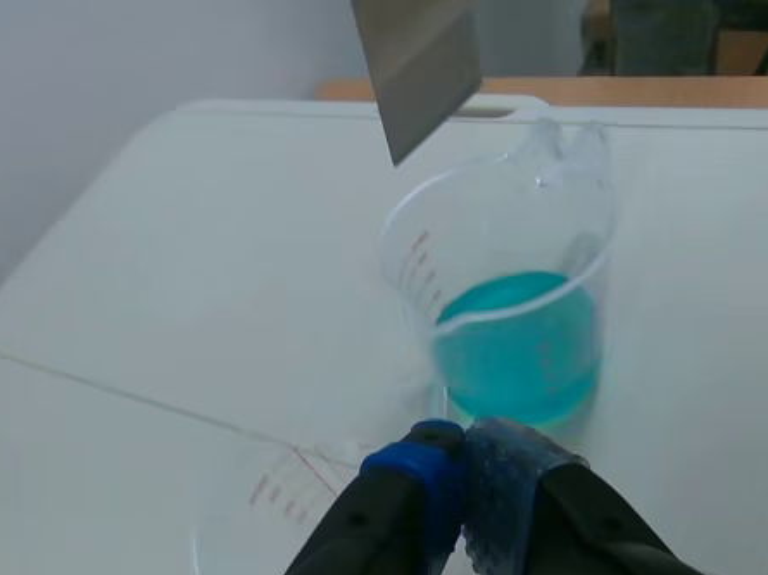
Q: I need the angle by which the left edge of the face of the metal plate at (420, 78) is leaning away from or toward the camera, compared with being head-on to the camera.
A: toward by 35°
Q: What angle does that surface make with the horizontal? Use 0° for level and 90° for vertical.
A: 82°
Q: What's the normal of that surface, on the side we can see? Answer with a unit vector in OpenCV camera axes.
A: x=0.53, y=0.32, z=-0.79
